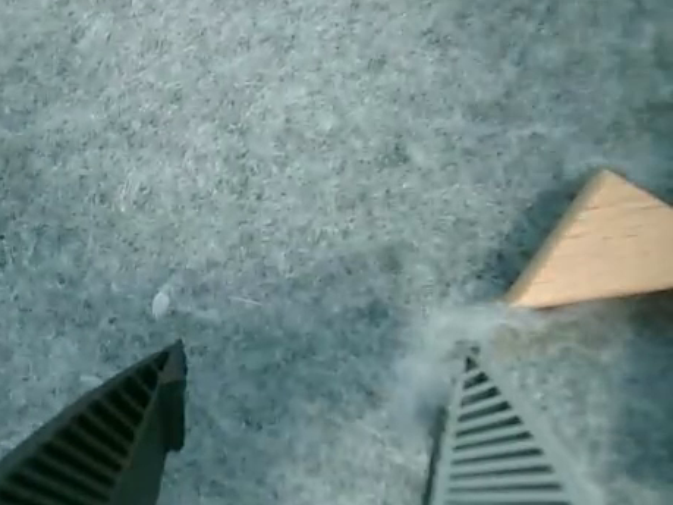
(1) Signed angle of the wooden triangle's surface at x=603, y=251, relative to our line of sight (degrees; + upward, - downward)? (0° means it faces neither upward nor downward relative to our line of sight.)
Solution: 8
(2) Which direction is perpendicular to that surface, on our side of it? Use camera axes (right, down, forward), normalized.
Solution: [-0.03, -0.14, -0.99]
